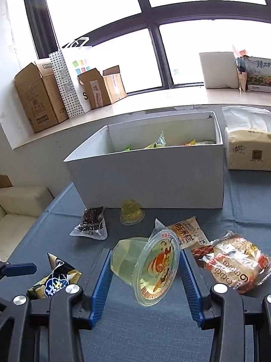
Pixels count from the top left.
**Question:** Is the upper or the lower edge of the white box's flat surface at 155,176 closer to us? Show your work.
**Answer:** Normal (right, down, forward): [-0.29, 0.57, -0.77]
Result: The upper edge.

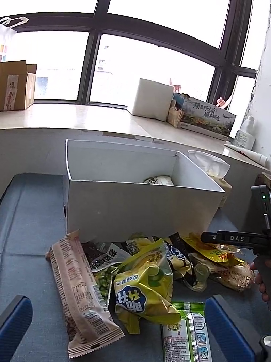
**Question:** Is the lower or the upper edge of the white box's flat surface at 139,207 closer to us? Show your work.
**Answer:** Normal (right, down, forward): [0.29, 0.47, -0.83]
Result: The upper edge.

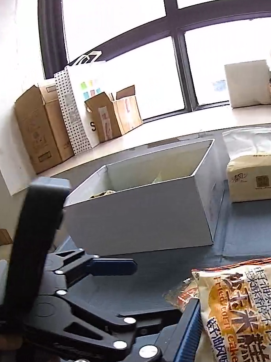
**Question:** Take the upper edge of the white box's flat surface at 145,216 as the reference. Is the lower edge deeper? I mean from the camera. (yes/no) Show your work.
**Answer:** Normal (right, down, forward): [-0.39, 0.42, -0.82]
Result: Yes.

